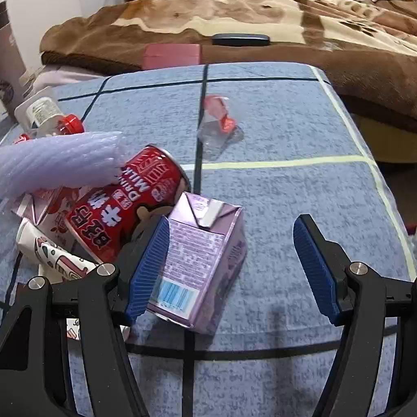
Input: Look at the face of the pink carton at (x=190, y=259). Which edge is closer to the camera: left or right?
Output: Right.
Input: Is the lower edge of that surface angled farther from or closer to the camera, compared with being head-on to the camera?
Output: Closer.
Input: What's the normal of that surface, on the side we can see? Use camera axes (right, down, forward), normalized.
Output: (-0.16, -0.54, -0.83)
